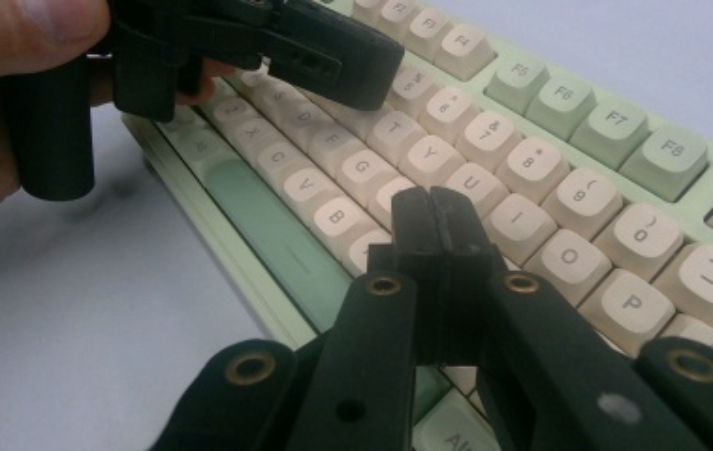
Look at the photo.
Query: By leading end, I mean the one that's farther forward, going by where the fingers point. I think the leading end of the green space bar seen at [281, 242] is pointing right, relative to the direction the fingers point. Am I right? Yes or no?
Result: No
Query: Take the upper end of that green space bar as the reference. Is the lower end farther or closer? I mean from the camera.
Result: Closer
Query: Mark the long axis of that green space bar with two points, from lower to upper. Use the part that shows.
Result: [343, 315] and [216, 166]
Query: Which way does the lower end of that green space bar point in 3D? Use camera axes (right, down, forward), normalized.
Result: [0.60, 0.58, -0.54]
